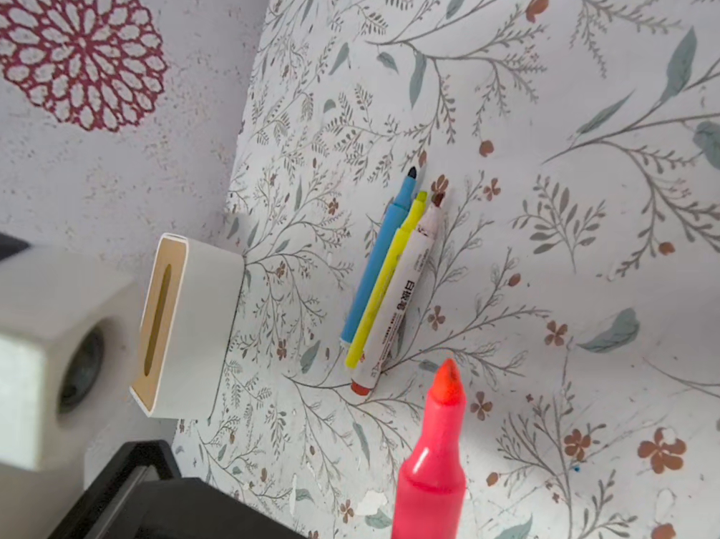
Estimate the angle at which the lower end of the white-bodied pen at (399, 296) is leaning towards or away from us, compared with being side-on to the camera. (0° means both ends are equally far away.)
8° away from us
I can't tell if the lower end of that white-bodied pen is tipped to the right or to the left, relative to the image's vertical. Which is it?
to the left
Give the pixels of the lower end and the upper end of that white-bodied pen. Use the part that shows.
(358, 394) and (441, 194)
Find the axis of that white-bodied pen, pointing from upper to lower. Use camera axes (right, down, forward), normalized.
(-0.39, 0.91, 0.11)
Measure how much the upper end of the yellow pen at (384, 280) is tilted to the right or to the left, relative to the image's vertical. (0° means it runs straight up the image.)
23° to the right
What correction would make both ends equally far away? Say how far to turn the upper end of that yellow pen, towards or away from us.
turn it 5° away from us
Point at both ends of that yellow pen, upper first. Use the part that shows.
(423, 189) and (347, 367)
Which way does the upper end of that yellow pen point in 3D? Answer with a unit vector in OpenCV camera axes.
(0.41, -0.91, -0.09)
